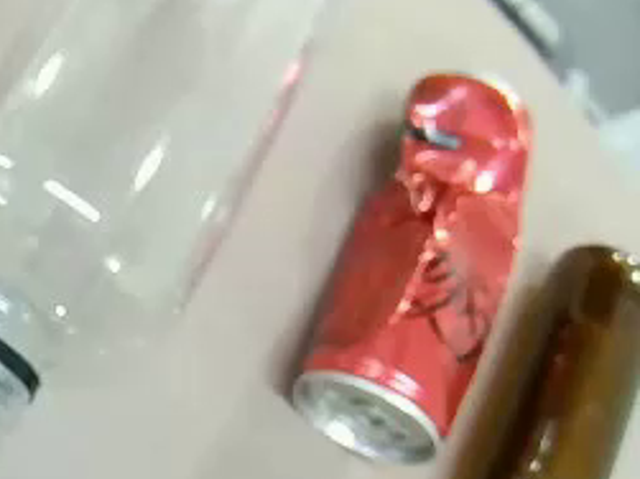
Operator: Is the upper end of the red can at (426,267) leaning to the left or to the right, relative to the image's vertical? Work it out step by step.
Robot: Ends: upper (477,76); lower (359,454)
Result: right
